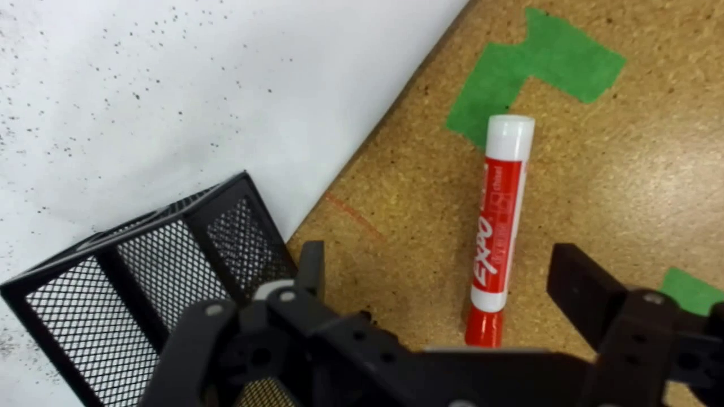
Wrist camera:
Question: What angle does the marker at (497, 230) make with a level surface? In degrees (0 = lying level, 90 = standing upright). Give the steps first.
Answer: Ends: lower (482, 347); upper (512, 115)
Axis, upper to lower (right, down, forward): x=0.01, y=0.93, z=0.37
Up: x=-0.12, y=0.36, z=-0.92
Result: 0°

